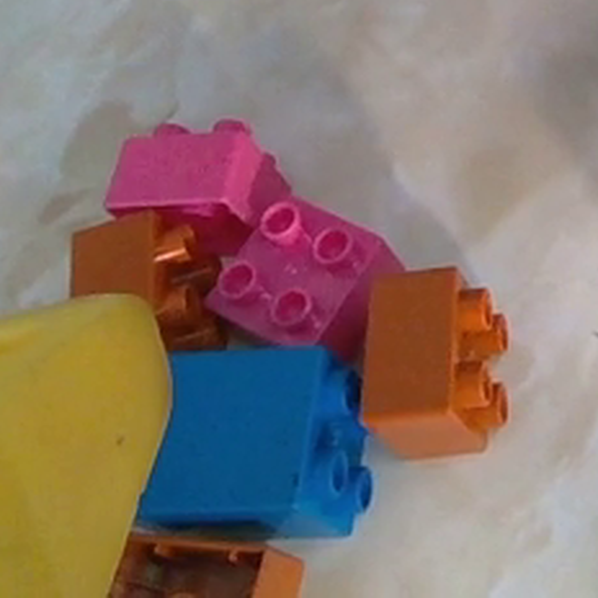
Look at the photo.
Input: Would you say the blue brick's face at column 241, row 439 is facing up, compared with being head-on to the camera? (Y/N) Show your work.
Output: Normal (right, down, forward): [-0.38, -0.37, -0.85]
Result: Y
